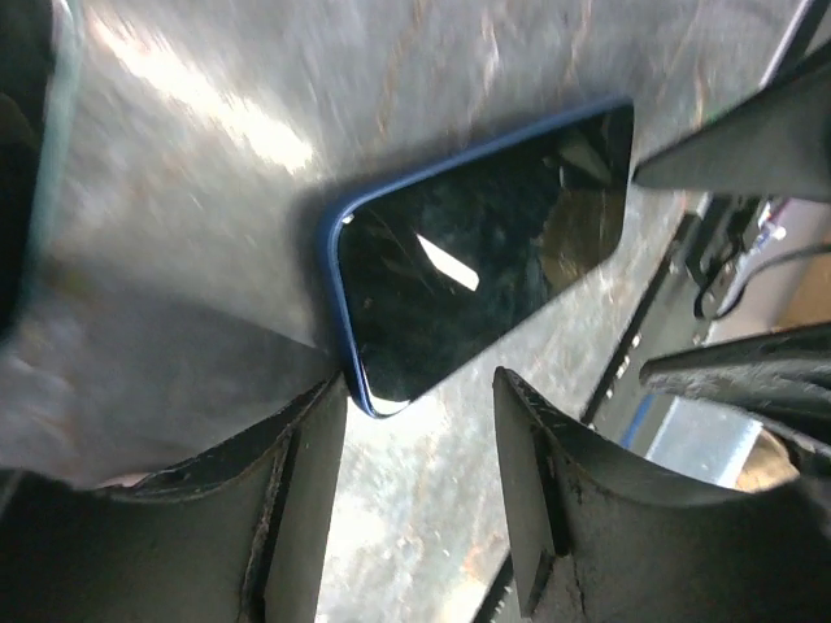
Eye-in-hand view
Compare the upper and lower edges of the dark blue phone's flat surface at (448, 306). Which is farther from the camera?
lower
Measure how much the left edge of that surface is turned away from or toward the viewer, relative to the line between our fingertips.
43° toward
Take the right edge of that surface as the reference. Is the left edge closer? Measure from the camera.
yep
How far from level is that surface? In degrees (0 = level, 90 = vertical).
3°
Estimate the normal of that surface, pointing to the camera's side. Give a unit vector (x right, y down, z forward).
[0.68, 0.30, -0.67]
